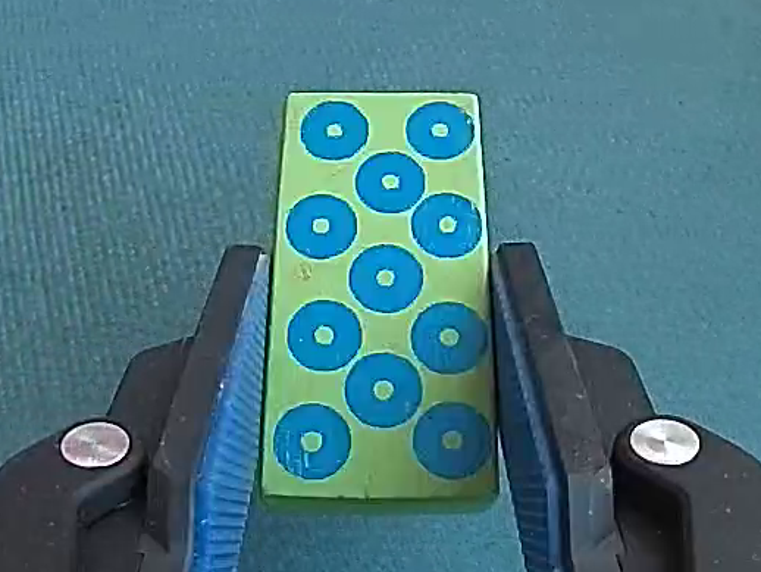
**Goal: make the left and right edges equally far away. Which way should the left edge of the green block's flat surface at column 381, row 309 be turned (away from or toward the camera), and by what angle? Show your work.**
Normal (right, down, forward): (0.01, -0.34, -0.94)
Result: turn it away from the camera by 1 deg

